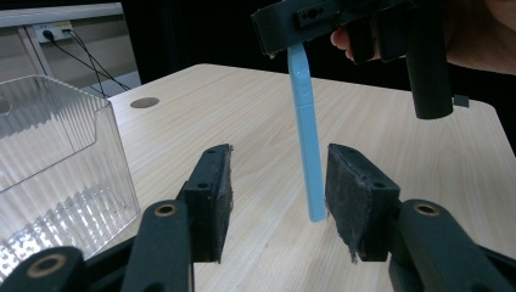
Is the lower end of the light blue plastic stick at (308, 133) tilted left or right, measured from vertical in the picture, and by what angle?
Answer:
7 degrees right
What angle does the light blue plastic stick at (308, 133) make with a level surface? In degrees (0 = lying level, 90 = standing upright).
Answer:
70 degrees
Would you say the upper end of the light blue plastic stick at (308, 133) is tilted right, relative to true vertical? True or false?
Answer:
false
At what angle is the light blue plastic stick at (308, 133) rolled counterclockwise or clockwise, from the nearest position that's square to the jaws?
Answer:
9 degrees counterclockwise
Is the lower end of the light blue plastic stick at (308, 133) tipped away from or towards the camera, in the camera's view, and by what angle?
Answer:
13 degrees away
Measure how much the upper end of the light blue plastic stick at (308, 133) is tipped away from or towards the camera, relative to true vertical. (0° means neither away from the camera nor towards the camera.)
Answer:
17 degrees away
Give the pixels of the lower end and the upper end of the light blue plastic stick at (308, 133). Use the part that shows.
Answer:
(318, 220) and (297, 44)
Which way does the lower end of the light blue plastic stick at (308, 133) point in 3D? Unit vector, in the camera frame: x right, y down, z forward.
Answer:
x=0.16, y=0.96, z=0.22
